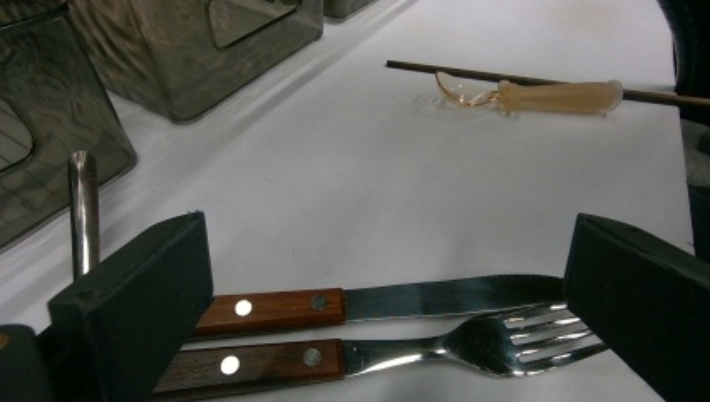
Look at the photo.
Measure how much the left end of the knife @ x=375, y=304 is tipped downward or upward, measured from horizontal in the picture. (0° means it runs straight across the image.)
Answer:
5° downward
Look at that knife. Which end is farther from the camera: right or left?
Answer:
the right end
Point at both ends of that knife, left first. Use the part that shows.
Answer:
x=193, y=319 and x=562, y=288
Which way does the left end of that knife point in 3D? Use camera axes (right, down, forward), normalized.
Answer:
x=-0.98, y=0.03, z=-0.18
